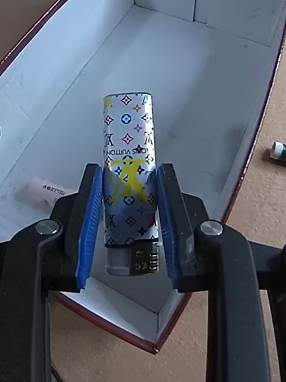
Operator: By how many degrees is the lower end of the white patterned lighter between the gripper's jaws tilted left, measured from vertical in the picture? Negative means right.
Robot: -2
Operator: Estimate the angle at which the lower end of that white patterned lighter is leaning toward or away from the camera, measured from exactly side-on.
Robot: toward the camera by 1 degree
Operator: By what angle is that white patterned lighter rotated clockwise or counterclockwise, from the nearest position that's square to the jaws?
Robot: counterclockwise by 2 degrees
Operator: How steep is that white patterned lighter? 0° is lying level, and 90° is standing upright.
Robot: 14 degrees
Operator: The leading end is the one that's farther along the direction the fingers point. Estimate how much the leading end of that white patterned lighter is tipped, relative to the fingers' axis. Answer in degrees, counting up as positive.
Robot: 57
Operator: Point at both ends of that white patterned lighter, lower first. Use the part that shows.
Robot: 132,274 and 126,92
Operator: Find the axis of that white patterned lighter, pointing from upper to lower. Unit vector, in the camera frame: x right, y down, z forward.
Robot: x=0.04, y=1.00, z=0.00
